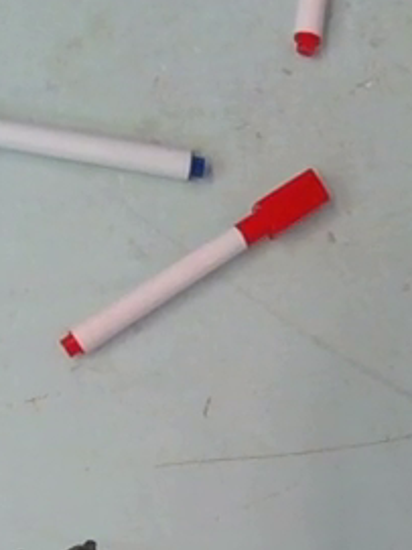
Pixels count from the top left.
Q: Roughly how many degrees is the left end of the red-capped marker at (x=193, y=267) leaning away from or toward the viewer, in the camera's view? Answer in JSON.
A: {"direction": "toward", "degrees": 8}
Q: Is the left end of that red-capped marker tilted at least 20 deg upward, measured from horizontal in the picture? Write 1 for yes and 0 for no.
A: 0
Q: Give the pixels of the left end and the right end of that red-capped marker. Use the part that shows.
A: (x=65, y=351) and (x=323, y=183)
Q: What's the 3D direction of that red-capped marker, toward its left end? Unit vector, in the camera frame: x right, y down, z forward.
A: (-0.83, 0.54, -0.14)
